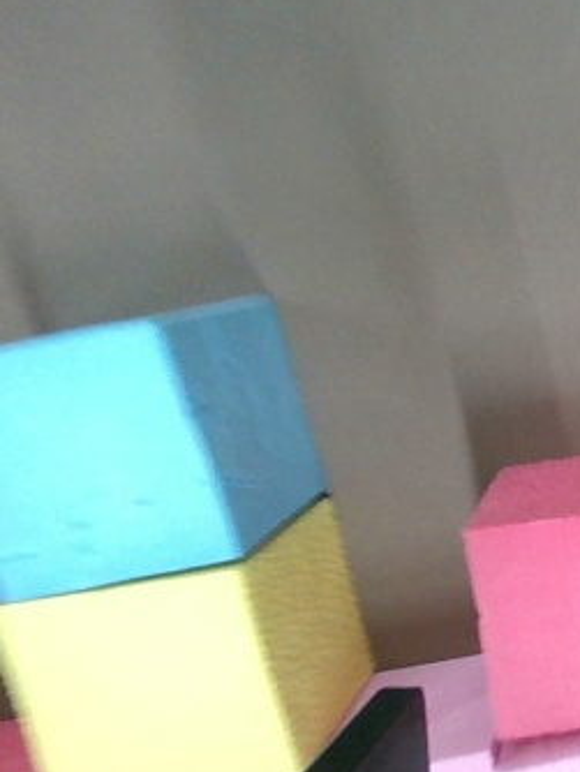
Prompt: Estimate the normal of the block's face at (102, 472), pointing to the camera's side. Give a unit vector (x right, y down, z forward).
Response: (-0.38, 0.21, -0.90)

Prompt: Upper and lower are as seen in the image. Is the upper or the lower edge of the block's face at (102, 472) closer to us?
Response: Upper

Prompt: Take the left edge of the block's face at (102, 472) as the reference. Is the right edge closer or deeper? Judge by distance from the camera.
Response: Closer

